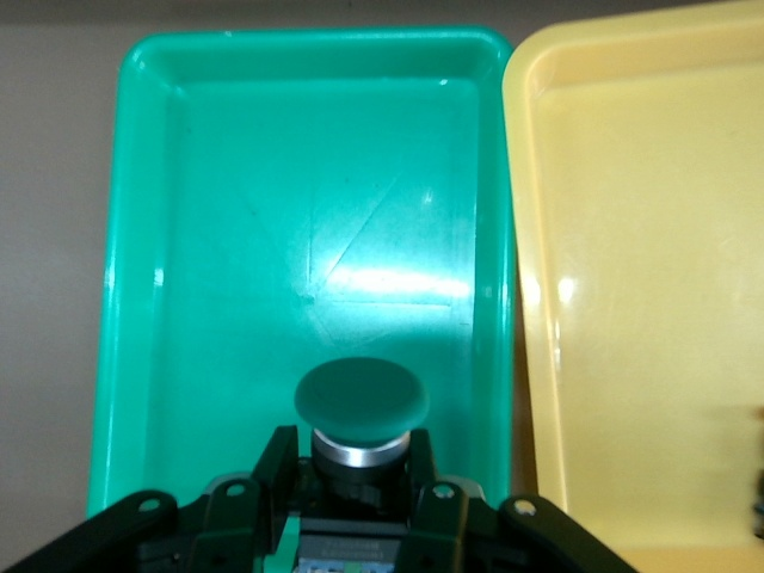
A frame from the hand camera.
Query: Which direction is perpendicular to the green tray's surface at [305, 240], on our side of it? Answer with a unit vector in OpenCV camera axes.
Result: x=-0.10, y=-0.07, z=-0.99
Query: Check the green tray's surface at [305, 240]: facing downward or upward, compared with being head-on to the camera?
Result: Up.
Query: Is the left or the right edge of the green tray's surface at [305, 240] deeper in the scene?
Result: Left.
